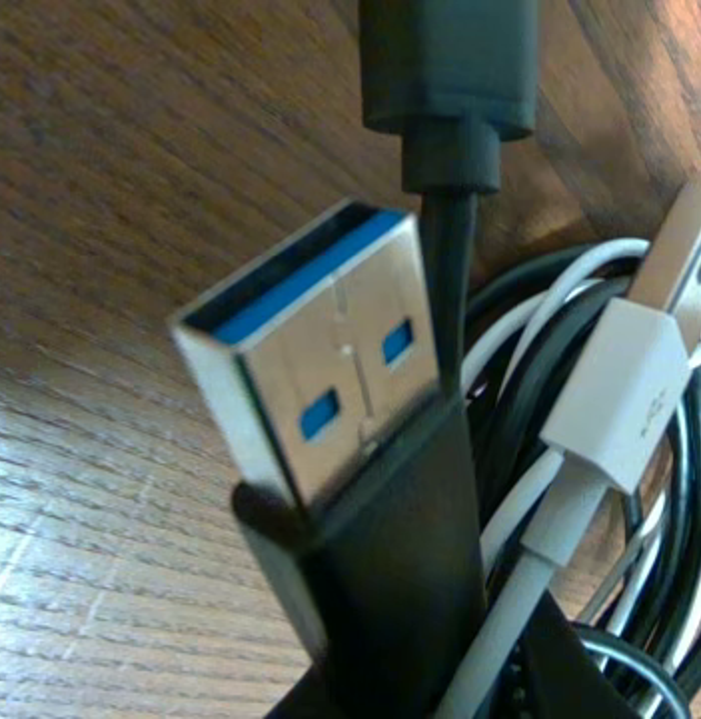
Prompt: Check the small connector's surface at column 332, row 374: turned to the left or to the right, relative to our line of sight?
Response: Right

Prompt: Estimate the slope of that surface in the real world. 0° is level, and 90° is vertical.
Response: 17°

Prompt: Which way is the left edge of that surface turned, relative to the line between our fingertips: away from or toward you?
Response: Toward

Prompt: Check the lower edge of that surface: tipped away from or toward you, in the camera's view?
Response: Away

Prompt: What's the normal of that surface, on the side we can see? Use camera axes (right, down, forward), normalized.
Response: x=0.64, y=0.26, z=-0.72

